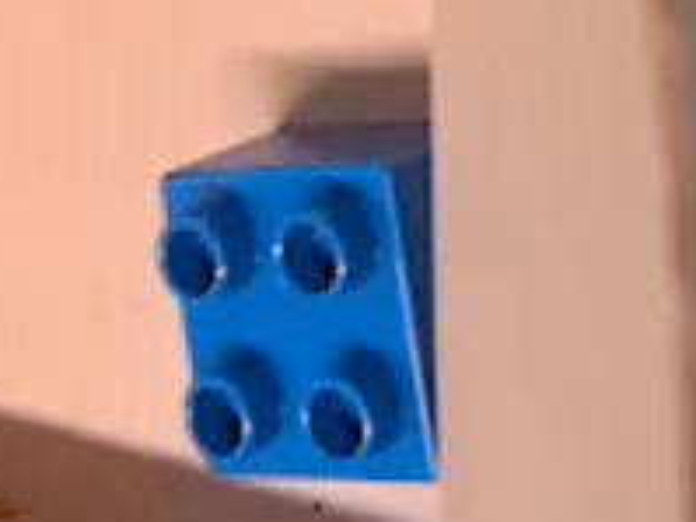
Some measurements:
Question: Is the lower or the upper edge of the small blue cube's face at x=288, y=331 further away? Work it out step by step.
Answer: Normal (right, down, forward): x=-0.60, y=0.25, z=-0.76
Result: the lower edge

